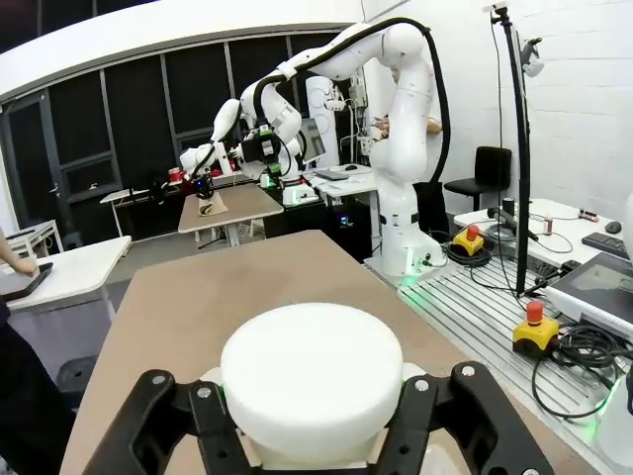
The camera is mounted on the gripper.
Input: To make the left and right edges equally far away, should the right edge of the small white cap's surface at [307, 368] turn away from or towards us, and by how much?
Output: Turn it away from us by 7 deg.
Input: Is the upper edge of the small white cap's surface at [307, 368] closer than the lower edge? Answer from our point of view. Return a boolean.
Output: False
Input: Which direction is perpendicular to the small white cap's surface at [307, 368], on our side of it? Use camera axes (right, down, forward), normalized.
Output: [-0.07, -0.90, -0.43]
